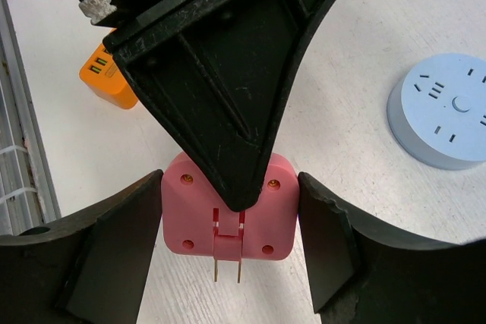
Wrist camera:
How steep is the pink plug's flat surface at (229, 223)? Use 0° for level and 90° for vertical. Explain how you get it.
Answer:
Normal (right, down, forward): x=-0.05, y=0.36, z=-0.93
Up: x=-0.05, y=-0.26, z=-0.96
Result: 37°
